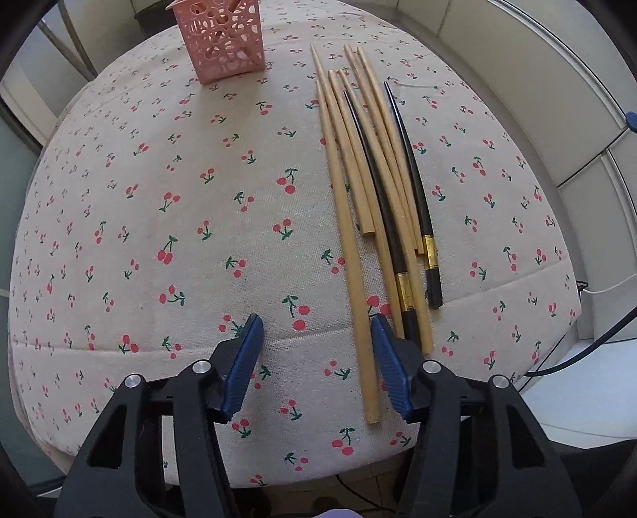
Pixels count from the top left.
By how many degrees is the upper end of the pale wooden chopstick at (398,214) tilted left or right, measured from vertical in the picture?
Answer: left by 17 degrees
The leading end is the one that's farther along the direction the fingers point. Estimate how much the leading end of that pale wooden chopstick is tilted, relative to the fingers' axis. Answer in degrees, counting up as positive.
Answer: 58
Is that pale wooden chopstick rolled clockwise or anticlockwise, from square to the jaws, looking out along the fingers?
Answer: anticlockwise
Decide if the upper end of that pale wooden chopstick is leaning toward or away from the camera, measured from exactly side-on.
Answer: away from the camera
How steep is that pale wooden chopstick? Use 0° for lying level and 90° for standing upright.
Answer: 1 degree
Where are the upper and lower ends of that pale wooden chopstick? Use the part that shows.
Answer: (347,81) and (429,353)
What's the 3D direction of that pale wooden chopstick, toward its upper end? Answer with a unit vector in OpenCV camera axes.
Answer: x=-0.15, y=-0.95, z=0.29
